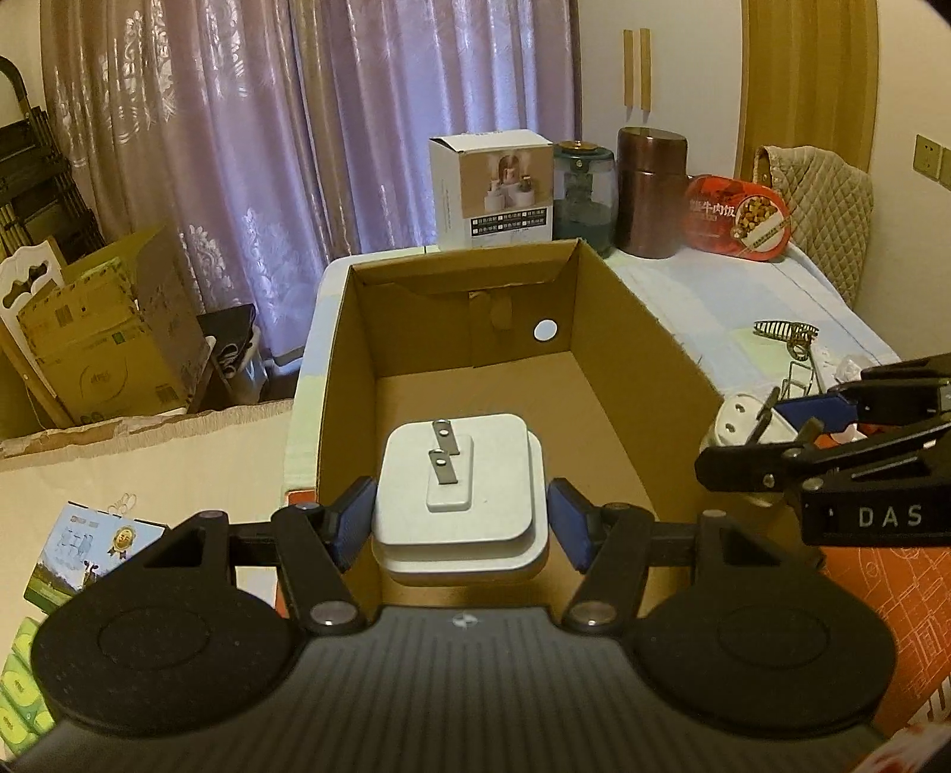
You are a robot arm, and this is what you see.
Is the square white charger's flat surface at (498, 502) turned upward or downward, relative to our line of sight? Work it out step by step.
Normal (right, down, forward): (-0.13, -0.72, -0.68)
Result: upward
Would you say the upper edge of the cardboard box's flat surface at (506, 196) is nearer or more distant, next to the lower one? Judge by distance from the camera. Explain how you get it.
Normal (right, down, forward): (0.35, 0.60, -0.72)
Result: nearer
